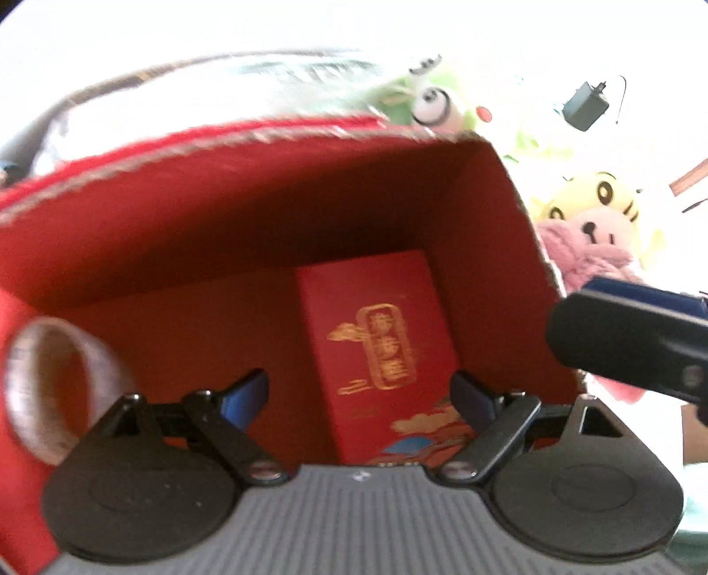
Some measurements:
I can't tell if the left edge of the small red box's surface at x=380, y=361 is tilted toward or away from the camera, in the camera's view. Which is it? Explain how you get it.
Normal (right, down, forward): [0.22, -0.32, -0.92]
Result: Toward the camera.
